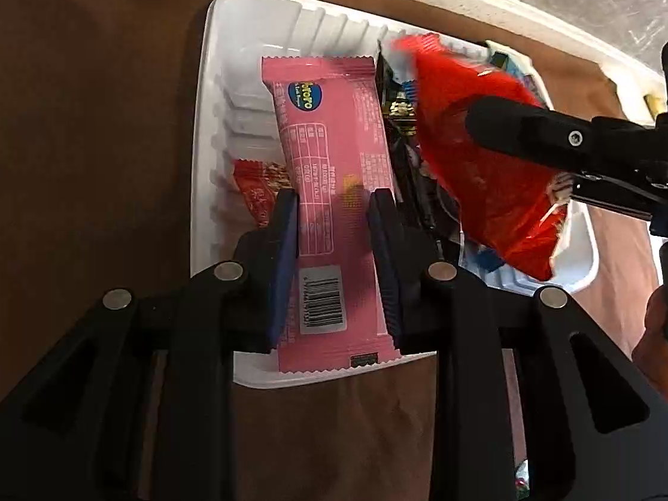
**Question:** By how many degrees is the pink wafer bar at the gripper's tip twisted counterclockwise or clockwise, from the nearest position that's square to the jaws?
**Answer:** 0 degrees

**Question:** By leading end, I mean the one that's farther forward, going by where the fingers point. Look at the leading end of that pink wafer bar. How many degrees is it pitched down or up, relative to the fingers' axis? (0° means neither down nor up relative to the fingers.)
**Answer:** Up by 53 degrees

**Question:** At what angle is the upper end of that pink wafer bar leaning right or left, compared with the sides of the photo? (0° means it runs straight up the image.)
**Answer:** 0 degrees

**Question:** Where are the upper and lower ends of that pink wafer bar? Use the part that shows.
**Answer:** 334,54 and 335,373

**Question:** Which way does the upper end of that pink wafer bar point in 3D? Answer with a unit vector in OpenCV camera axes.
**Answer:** (0.00, -1.00, 0.00)

